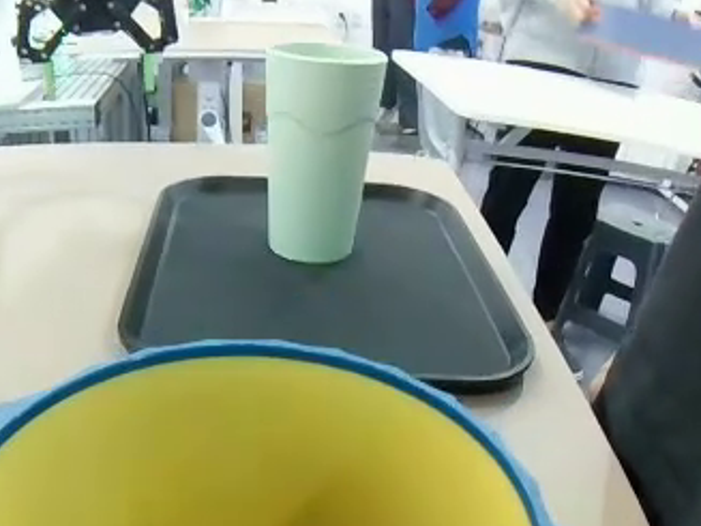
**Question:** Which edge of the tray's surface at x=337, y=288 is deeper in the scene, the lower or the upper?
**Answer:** upper

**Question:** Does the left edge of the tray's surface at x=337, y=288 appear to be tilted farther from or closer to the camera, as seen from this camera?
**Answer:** closer

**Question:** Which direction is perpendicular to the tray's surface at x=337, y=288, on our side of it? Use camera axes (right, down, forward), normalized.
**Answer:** [0.09, -0.90, -0.42]

